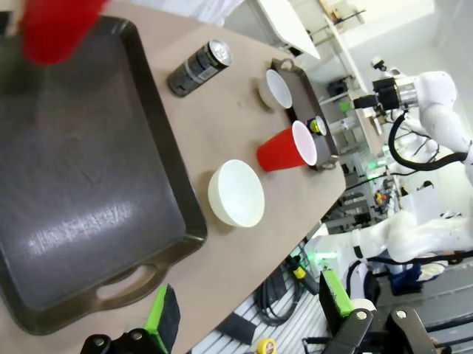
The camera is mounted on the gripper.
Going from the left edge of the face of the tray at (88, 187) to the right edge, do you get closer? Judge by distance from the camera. Nope
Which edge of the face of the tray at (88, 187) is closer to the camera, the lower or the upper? Lower
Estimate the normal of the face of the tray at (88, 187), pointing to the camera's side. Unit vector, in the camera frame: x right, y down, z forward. [0.76, -0.28, -0.59]
